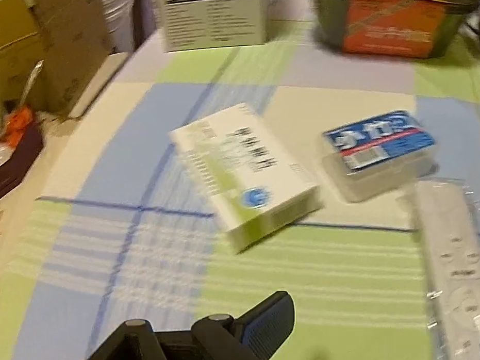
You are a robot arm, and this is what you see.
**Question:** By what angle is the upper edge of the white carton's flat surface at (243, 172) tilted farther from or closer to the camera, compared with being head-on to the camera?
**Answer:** 44 degrees farther from the camera

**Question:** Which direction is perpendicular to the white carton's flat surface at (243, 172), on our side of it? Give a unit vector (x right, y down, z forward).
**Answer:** [-0.14, -0.68, -0.72]

